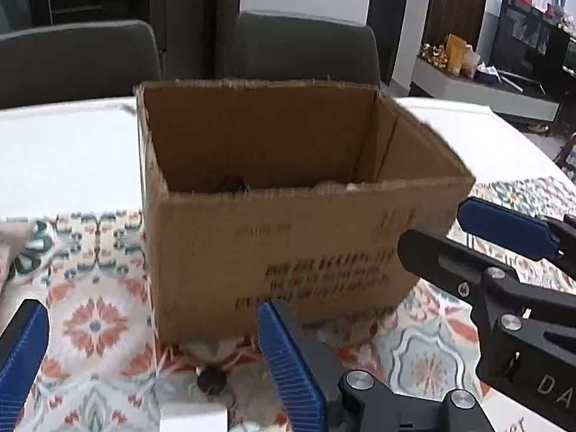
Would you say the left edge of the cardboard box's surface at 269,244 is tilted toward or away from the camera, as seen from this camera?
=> Toward the camera
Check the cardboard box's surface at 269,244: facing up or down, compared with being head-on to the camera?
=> Down
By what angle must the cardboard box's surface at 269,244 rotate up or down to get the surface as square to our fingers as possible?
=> Turn it 26 degrees up
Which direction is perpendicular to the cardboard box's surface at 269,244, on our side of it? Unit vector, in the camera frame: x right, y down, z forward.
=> x=0.33, y=0.67, z=-0.66
